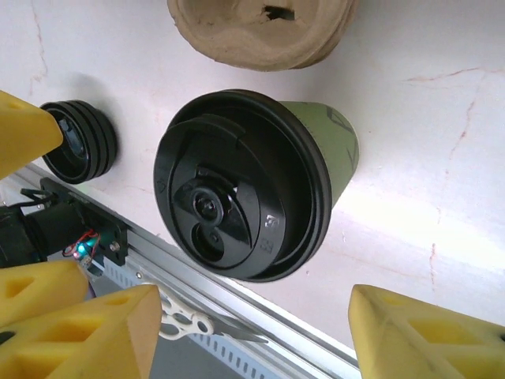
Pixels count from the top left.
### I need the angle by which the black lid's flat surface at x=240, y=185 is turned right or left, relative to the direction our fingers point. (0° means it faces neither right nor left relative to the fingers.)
Left by 33 degrees.

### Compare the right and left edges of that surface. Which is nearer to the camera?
The right edge.

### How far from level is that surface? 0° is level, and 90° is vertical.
1 degree.

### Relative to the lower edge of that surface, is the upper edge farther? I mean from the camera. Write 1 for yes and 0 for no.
0

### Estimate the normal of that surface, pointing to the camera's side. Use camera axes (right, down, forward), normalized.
(-0.55, 0.32, -0.77)

